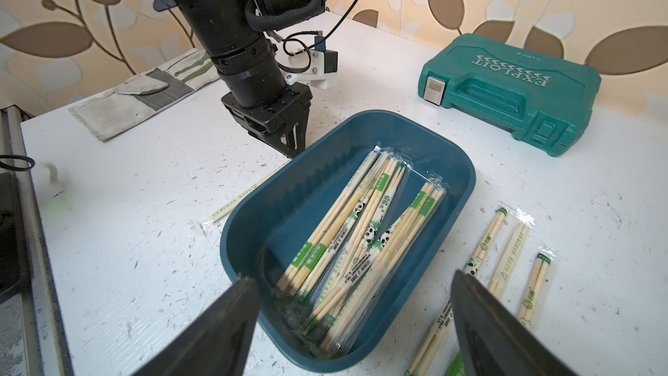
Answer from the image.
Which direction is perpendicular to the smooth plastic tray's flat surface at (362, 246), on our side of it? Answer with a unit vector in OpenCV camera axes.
[-0.09, -0.60, -0.80]
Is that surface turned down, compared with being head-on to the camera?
no
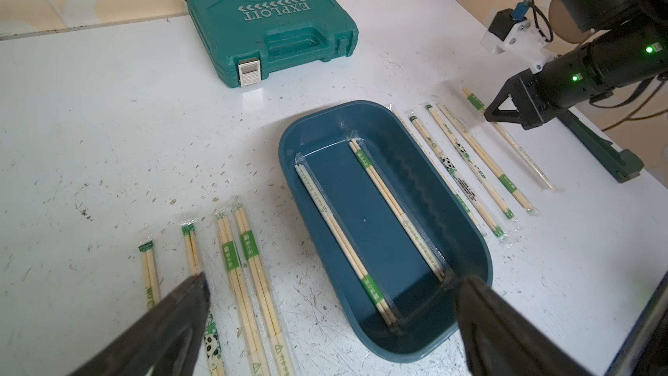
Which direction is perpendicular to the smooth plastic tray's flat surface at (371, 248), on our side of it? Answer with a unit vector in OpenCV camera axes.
[0.19, -0.41, -0.89]
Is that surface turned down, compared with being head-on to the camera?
no
